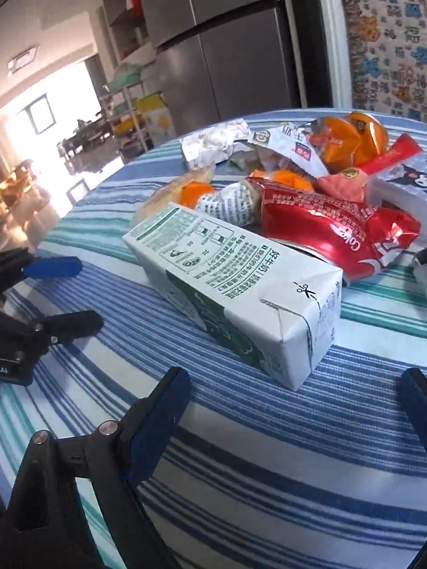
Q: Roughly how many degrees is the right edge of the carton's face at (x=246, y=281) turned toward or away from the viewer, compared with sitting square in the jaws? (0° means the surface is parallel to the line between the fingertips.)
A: 8 deg toward the viewer
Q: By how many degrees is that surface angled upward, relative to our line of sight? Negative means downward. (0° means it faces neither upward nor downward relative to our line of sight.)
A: 39
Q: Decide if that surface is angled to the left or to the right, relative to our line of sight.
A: to the left
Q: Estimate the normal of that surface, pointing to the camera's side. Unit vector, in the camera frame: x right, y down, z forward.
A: x=-0.35, y=-0.60, z=-0.72
